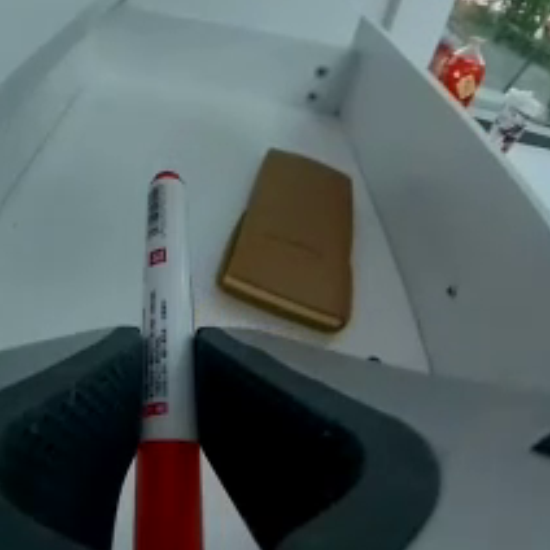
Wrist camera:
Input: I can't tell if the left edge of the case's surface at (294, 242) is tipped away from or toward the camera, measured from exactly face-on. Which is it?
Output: toward the camera
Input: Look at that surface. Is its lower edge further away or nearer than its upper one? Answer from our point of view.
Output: nearer
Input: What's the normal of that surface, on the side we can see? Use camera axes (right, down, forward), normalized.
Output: x=0.33, y=-0.58, z=-0.74
